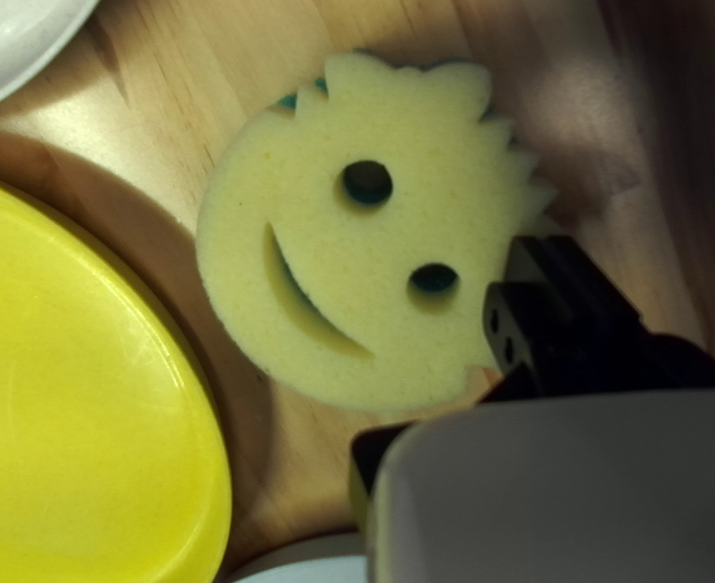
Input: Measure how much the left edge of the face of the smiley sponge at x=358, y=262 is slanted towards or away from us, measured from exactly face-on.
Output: 4 degrees away
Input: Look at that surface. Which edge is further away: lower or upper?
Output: lower
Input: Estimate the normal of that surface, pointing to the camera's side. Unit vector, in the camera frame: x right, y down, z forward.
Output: (-0.07, 0.36, -0.93)
